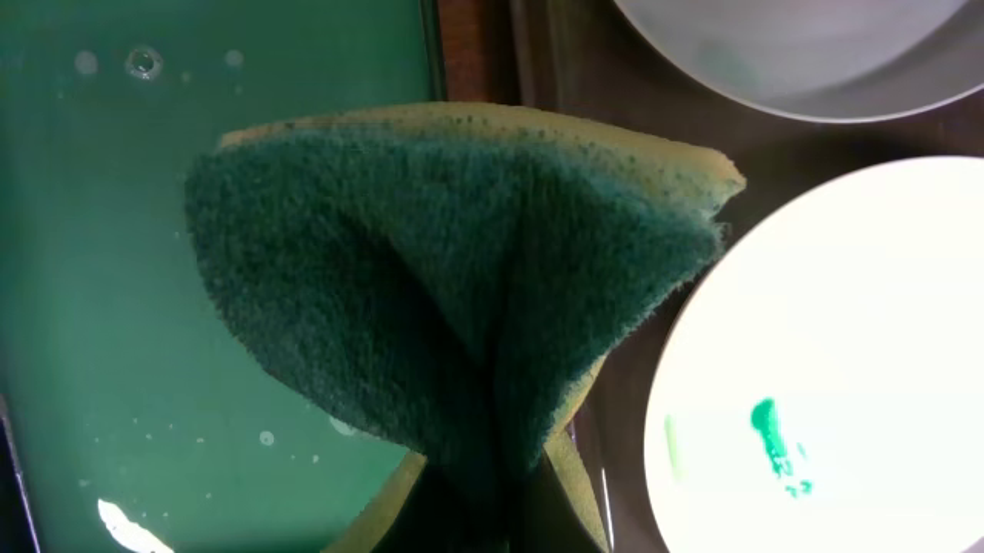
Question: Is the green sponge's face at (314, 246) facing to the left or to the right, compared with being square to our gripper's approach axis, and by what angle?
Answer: 0°

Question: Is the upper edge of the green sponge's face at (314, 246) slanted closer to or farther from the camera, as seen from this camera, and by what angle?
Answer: 11° closer

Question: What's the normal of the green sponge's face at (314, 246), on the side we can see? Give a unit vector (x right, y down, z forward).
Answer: x=0.00, y=0.24, z=-0.97

